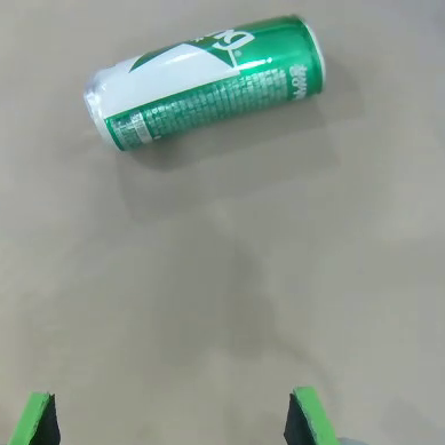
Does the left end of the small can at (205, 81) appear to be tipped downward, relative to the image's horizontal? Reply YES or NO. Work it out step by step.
Ends: left (93, 122); right (319, 49)
Result: YES
